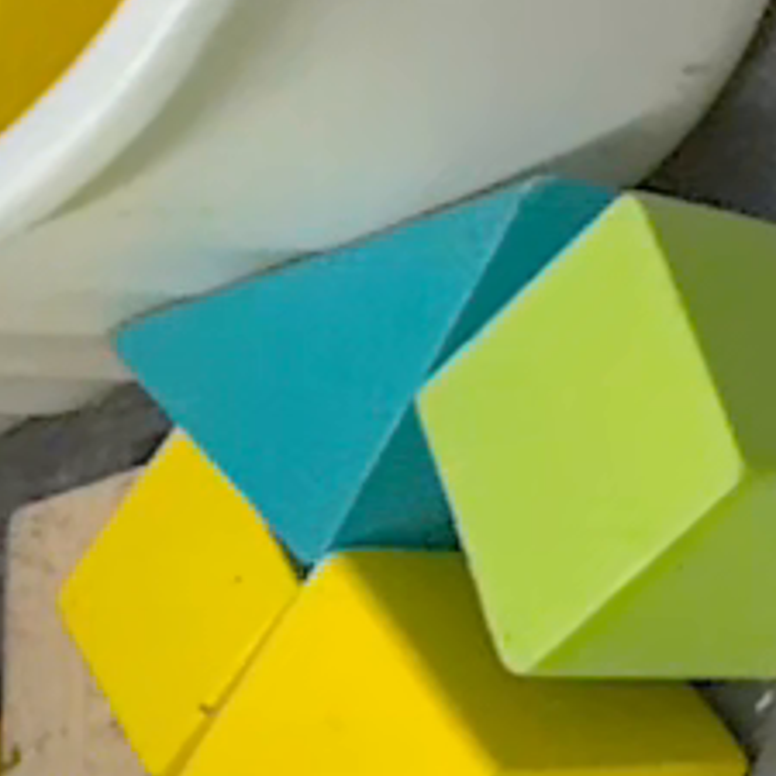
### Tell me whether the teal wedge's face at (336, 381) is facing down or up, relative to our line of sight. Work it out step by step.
Normal (right, down, forward): (-0.78, -0.12, -0.61)
Result: up

